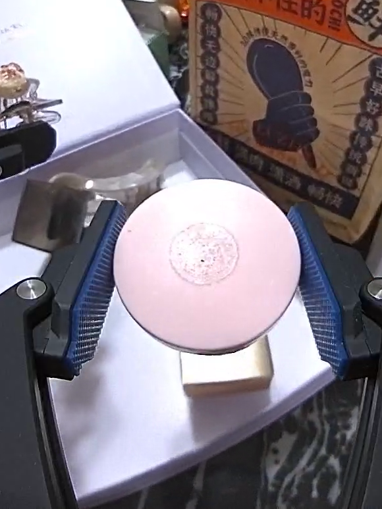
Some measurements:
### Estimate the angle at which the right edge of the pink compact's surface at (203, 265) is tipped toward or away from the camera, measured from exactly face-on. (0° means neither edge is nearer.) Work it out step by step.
Normal (right, down, forward): x=-0.08, y=-0.33, z=-0.94
Result: 3° toward

